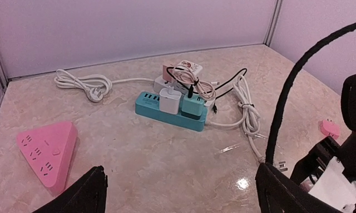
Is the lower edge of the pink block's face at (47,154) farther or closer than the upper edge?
closer
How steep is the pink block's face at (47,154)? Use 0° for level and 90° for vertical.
11 degrees
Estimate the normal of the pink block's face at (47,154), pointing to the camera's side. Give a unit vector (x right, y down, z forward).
x=0.02, y=-0.63, z=-0.78
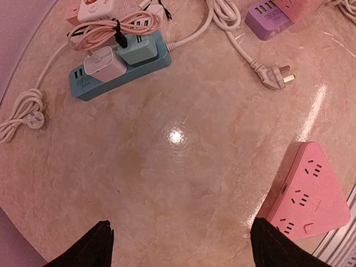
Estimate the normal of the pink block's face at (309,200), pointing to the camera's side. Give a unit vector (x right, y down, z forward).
x=-0.32, y=-0.13, z=-0.94
